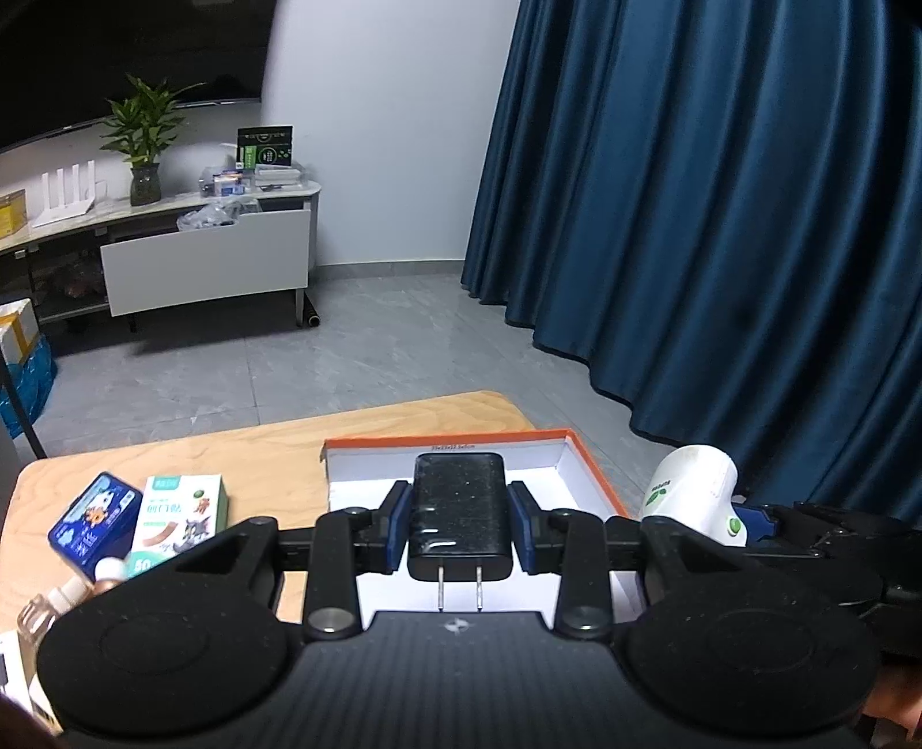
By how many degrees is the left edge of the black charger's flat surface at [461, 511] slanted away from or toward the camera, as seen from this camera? away from the camera by 2 degrees
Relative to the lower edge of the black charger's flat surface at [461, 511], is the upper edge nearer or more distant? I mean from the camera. more distant
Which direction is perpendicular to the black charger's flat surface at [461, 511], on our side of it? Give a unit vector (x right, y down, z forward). x=-0.03, y=-0.85, z=-0.53
